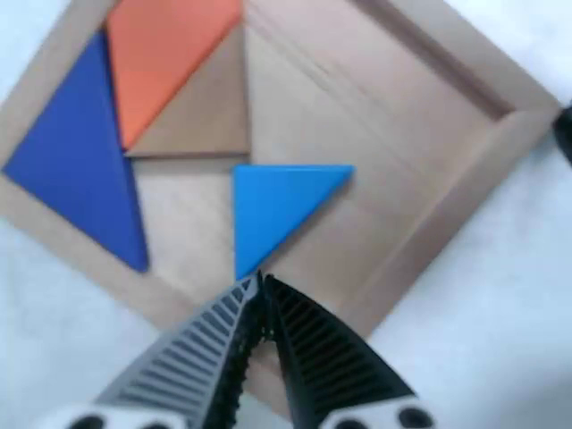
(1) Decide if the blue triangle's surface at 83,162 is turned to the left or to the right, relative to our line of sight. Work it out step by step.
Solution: Normal (right, down, forward): x=-0.07, y=0.15, z=-0.99
Result: Left.
